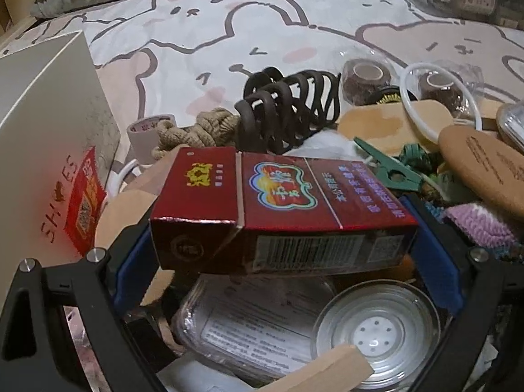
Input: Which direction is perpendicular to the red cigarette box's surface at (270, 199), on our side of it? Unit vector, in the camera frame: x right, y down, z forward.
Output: (0.10, -0.83, -0.56)
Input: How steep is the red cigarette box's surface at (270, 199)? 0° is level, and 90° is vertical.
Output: 29 degrees
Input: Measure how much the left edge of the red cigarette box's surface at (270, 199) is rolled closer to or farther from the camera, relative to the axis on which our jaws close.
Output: 7 degrees closer
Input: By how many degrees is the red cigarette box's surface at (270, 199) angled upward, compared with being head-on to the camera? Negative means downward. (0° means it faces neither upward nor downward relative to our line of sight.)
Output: 56
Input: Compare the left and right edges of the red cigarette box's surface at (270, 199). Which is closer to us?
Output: left
